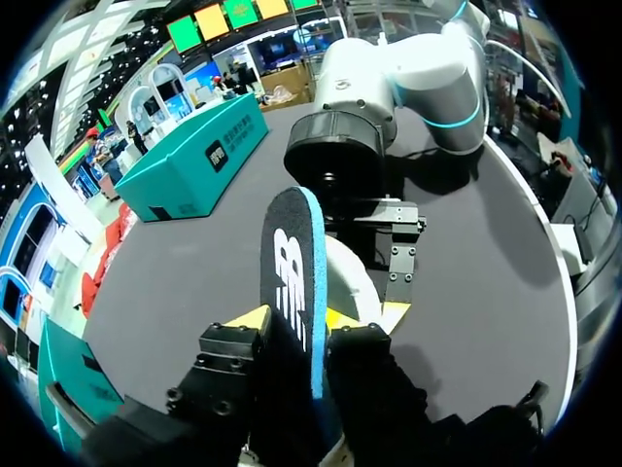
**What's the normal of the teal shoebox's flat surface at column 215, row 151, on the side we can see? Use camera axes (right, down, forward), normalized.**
x=0.95, y=0.01, z=-0.31

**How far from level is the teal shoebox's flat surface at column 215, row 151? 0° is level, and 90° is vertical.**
89 degrees

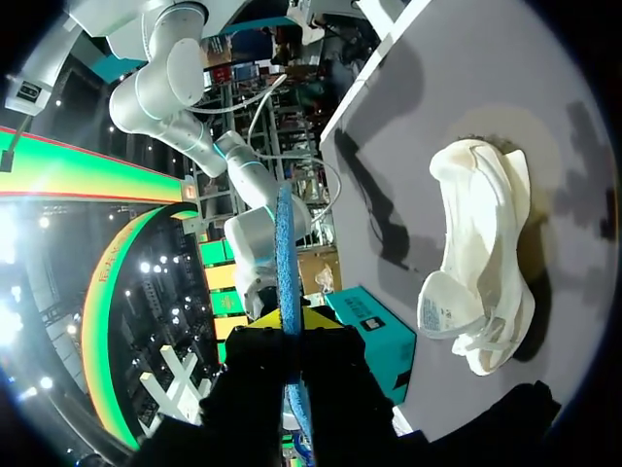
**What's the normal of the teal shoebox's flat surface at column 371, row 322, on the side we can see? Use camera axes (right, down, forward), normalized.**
x=-0.16, y=-0.98, z=-0.14

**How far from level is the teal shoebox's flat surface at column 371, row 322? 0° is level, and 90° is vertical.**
90 degrees

